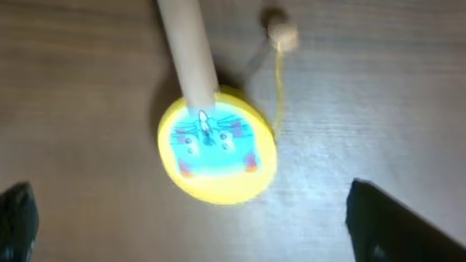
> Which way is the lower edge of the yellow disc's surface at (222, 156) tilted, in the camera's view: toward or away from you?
away from me
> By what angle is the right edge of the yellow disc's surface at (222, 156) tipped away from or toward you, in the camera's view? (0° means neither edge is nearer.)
2 deg toward me
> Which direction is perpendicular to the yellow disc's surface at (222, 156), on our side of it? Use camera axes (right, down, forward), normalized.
[0.00, 0.49, -0.87]
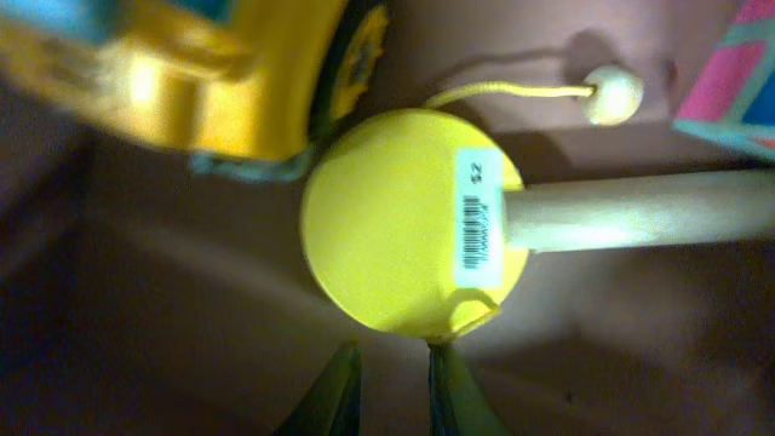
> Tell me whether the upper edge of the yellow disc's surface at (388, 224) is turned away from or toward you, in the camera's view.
toward me
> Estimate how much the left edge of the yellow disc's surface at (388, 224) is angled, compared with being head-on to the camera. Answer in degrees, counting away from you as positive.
4
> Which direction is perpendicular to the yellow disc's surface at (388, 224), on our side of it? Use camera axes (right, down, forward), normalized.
[-0.07, 0.17, -0.98]
